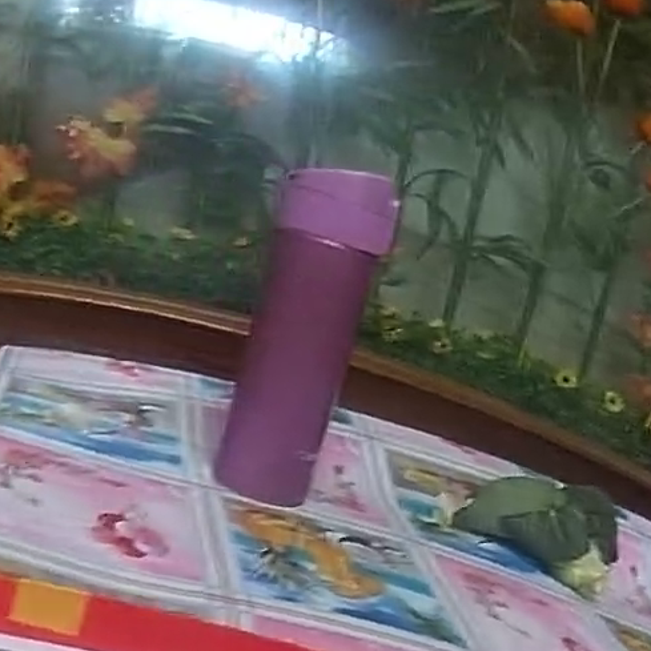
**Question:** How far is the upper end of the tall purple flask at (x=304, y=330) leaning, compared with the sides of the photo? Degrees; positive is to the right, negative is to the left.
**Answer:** 15

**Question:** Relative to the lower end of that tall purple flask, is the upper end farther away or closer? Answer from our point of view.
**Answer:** Closer.

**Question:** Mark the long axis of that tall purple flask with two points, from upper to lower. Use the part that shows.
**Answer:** (x=347, y=164) and (x=255, y=499)

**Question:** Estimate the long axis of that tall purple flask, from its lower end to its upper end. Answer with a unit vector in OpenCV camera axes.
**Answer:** x=0.29, y=-0.95, z=-0.12

